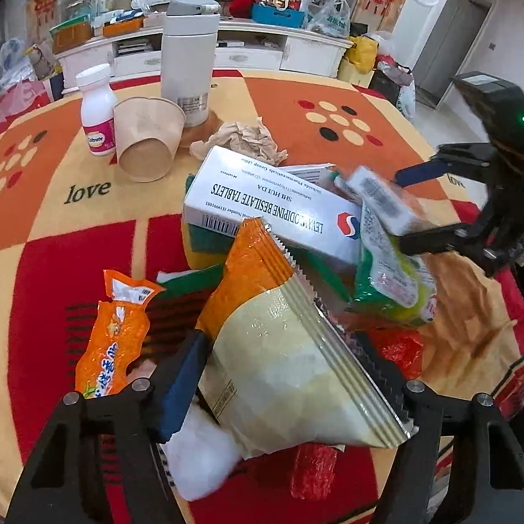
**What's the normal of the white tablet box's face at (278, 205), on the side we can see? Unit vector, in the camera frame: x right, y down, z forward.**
(0.30, -0.30, -0.91)

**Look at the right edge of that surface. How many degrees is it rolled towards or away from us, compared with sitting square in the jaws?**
Away by 20°

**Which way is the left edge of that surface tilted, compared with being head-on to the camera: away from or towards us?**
Towards

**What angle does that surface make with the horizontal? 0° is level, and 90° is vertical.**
15°

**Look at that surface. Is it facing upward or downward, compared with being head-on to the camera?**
Up

